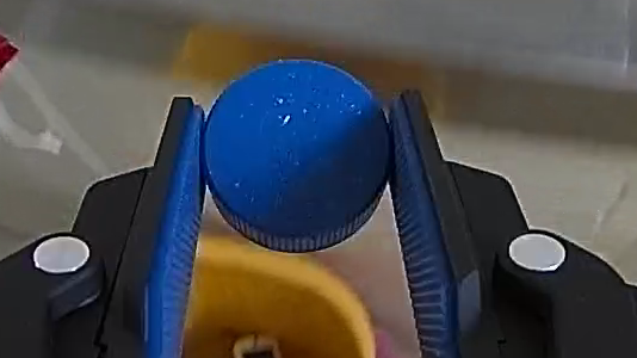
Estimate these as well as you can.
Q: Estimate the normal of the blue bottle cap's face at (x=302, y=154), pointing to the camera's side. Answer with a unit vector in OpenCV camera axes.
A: x=0.05, y=-0.19, z=-0.98
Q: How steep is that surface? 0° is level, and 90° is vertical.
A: 14°
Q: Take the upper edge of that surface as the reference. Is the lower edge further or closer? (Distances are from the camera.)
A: Closer
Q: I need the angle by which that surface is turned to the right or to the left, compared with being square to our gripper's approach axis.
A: 3° to the right
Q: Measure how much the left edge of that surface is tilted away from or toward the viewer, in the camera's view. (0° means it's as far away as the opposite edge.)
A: 2° toward the viewer
